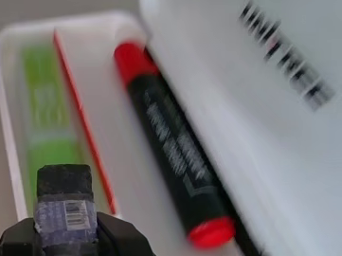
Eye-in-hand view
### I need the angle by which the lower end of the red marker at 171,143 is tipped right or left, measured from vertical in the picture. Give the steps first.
Ends: lower 215,247; upper 126,41
Result: Right by 23 degrees.

